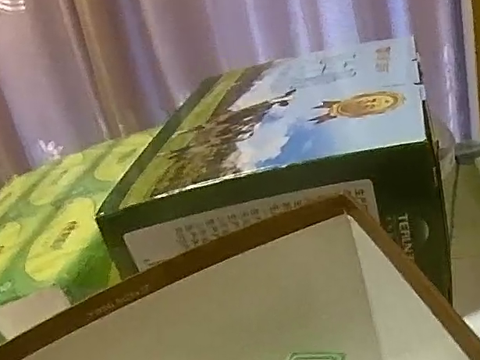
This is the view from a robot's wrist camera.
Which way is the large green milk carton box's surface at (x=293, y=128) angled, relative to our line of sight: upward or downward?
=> upward
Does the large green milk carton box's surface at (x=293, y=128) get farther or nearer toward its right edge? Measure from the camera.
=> nearer
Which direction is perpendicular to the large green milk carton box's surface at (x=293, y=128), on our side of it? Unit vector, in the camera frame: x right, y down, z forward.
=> x=-0.31, y=-0.87, z=-0.40
